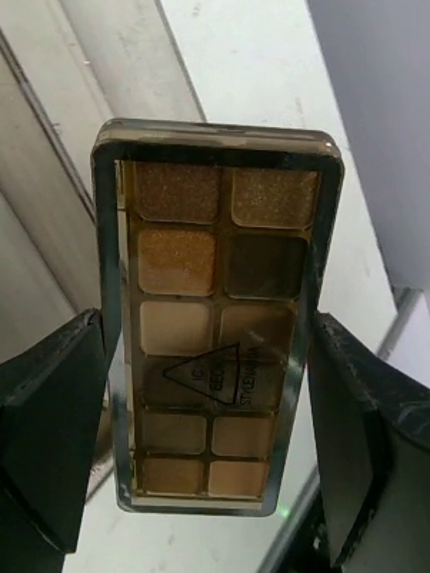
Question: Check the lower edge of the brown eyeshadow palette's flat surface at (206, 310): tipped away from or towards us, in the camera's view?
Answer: Away from us.

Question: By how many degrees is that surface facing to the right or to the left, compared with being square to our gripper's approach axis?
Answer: 1° to the right.

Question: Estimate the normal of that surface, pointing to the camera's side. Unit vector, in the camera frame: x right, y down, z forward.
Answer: (-0.01, 0.59, -0.81)

